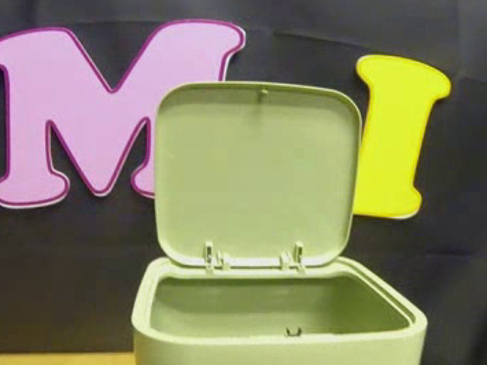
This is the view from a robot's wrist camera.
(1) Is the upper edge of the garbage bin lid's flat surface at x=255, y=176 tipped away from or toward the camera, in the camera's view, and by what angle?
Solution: Toward by 6°.
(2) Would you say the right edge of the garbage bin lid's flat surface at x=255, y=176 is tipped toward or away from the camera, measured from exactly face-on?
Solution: Away.
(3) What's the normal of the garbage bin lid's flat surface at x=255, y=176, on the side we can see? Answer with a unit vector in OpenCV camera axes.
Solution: x=0.12, y=0.12, z=-0.99
